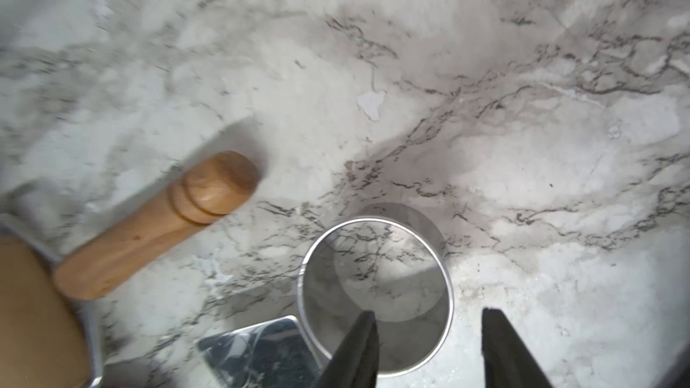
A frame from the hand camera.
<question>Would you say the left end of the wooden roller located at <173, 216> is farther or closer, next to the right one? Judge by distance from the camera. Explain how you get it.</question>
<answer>Ends: left <63, 294>; right <250, 161>
Axis, right to left (right, down, forward): [-0.78, 0.49, 0.39]
Result: Farther</answer>
